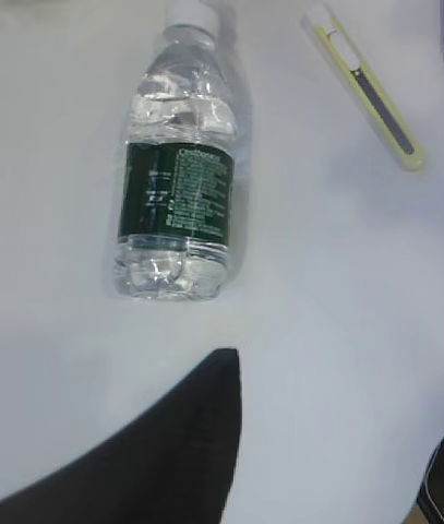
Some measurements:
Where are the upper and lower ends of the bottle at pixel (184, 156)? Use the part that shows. (204, 2) and (165, 299)
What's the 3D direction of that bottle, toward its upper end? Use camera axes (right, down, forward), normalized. x=0.09, y=-0.94, z=0.32
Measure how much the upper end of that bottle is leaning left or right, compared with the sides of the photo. 7° right
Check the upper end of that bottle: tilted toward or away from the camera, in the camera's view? Away from the camera
